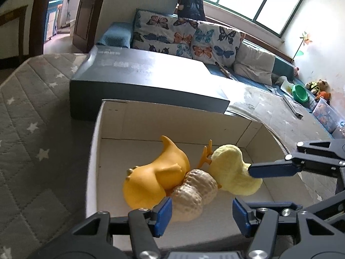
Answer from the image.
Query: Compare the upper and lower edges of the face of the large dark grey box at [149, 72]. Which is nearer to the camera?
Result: The lower edge.
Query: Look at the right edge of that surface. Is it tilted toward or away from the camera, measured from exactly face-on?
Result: Away from the camera.
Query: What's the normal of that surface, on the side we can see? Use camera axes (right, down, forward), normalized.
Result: [0.26, -0.75, -0.61]
